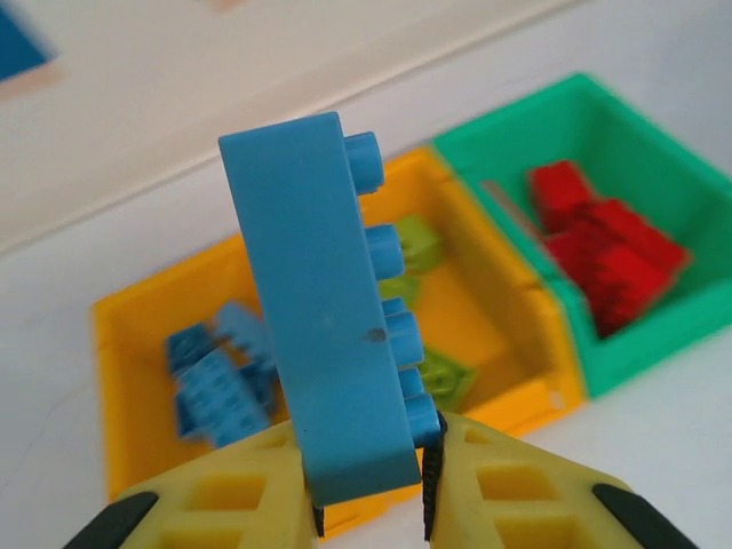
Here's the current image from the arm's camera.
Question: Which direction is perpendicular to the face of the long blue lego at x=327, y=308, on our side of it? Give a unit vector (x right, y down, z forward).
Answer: [0.07, 0.10, -0.99]

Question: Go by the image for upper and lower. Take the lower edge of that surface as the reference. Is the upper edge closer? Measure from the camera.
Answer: yes

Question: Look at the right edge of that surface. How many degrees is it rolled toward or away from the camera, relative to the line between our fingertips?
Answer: 5 deg away from the camera

